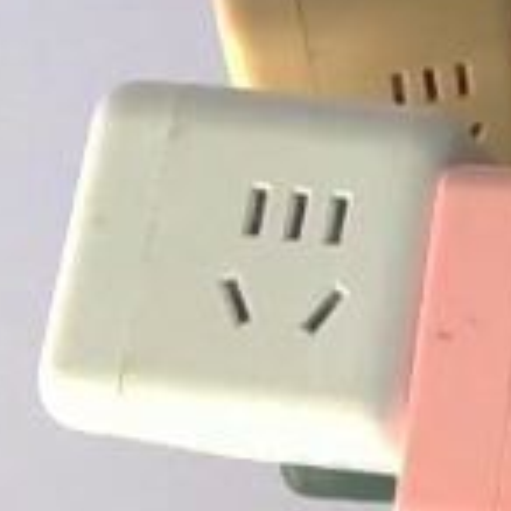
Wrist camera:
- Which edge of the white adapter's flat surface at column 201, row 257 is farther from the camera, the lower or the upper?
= Upper
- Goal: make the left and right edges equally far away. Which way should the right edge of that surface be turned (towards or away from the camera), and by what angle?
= Turn it 26 degrees away from the camera
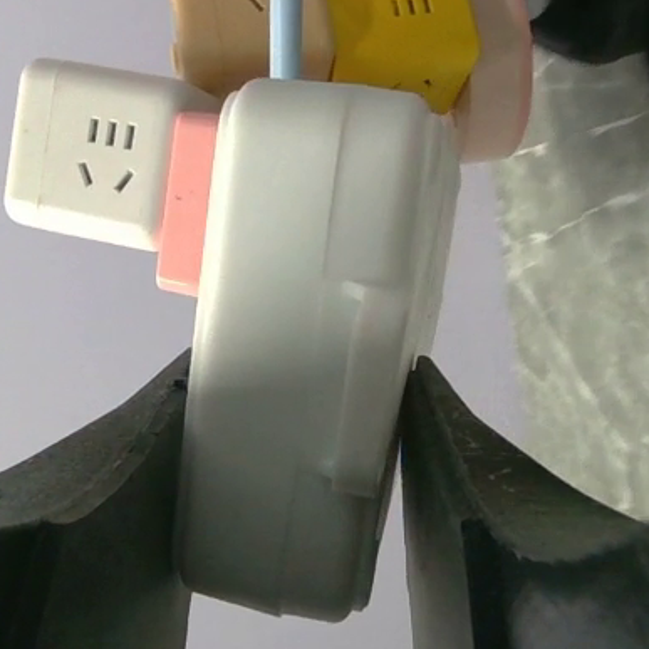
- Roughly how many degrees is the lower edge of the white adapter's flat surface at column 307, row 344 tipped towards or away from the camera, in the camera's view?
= 7 degrees away
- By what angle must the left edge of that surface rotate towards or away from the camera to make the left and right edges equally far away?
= Turn it 7 degrees towards the camera
